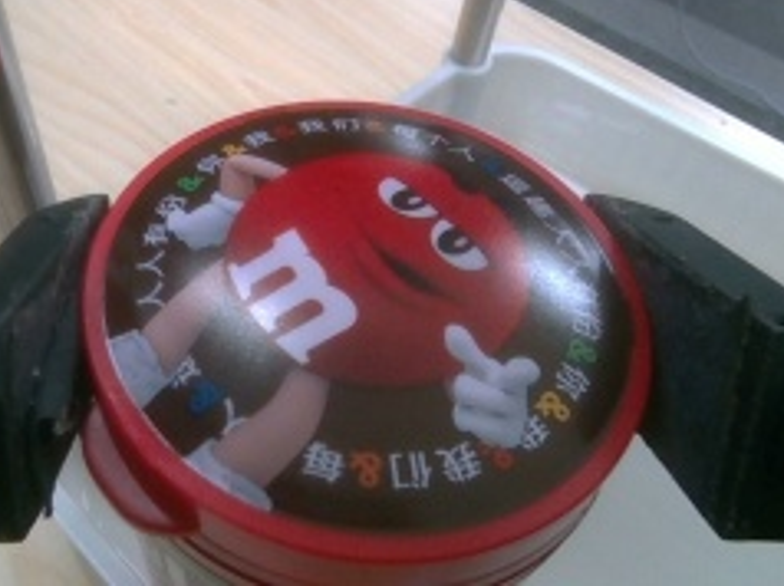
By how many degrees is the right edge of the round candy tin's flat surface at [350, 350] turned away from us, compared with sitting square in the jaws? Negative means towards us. 3
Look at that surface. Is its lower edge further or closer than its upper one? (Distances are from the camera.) closer
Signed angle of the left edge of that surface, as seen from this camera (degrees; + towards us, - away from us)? 9
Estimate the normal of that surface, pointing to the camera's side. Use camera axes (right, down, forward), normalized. [0.18, -0.54, -0.82]
